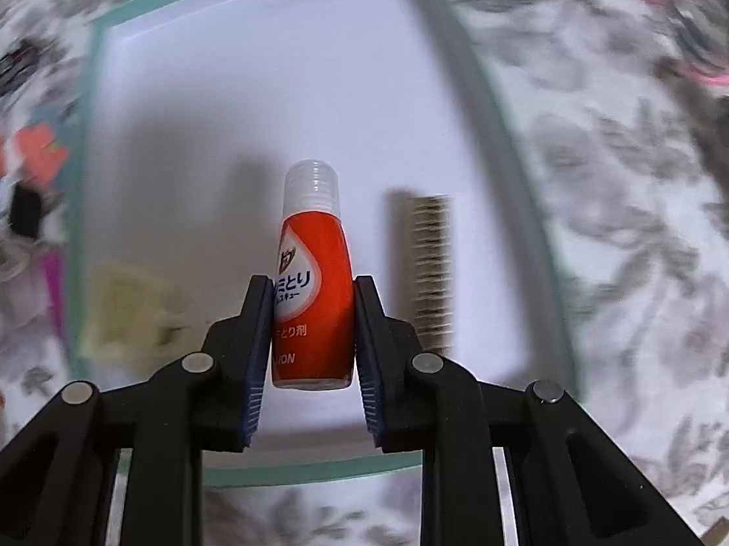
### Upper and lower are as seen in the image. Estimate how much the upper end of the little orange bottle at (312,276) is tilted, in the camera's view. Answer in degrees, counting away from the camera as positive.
28

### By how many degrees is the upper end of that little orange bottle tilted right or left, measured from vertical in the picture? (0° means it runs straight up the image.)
2° left

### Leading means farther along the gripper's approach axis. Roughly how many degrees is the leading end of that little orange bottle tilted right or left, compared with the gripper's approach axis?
1° left

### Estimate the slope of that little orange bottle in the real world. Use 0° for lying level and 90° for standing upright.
18°

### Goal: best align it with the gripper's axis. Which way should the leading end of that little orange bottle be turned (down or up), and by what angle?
Turn it 36° down

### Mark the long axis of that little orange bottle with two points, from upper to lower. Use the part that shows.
(309,160) and (315,391)

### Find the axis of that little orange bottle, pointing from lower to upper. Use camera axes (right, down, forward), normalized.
x=-0.09, y=-0.90, z=0.43

